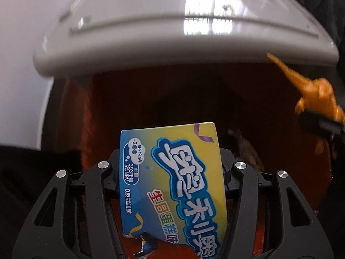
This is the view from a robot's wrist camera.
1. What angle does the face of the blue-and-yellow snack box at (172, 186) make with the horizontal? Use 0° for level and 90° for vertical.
5 degrees
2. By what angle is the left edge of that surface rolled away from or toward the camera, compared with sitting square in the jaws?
3 degrees away
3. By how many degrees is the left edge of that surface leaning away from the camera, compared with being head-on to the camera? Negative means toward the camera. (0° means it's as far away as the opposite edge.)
2
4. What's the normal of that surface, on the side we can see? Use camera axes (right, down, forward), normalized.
x=-0.04, y=-0.34, z=-0.94
